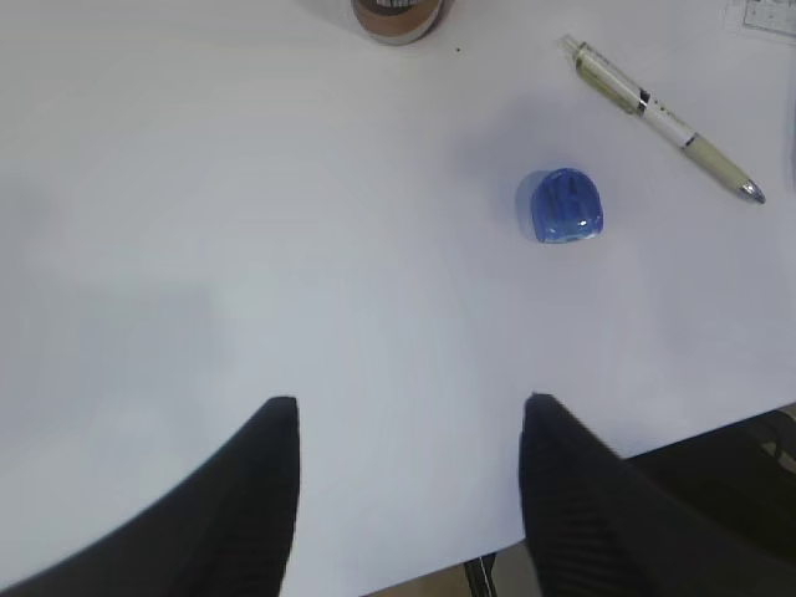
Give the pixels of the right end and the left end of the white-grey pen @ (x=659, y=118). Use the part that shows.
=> (x=765, y=201) and (x=560, y=41)
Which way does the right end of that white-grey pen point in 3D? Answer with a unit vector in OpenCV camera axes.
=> (0.75, 0.65, -0.08)
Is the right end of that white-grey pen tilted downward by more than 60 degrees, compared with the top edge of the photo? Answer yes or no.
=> No
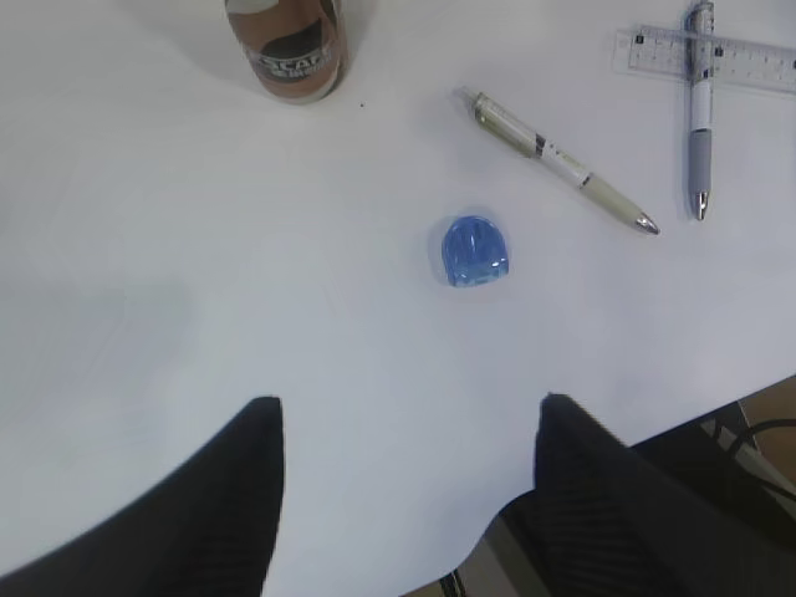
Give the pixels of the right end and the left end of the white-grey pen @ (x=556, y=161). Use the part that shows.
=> (x=659, y=231) and (x=458, y=93)
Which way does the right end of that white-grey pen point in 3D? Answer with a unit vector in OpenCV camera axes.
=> (0.81, 0.58, -0.03)
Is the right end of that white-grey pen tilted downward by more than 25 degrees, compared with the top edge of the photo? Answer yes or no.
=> Yes
